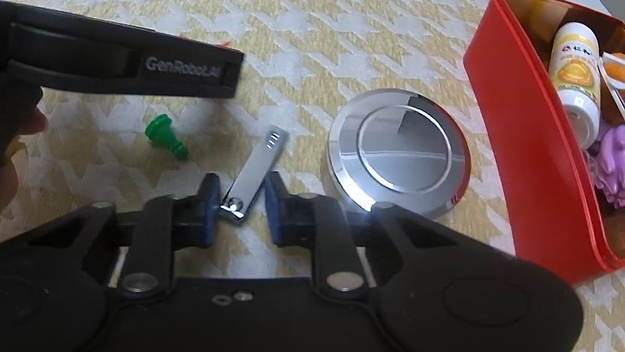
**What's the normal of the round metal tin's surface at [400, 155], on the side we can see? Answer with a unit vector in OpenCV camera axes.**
[0.11, -0.41, -0.91]

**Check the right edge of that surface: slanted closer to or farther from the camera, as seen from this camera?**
farther

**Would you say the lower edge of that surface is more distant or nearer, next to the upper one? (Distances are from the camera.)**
nearer

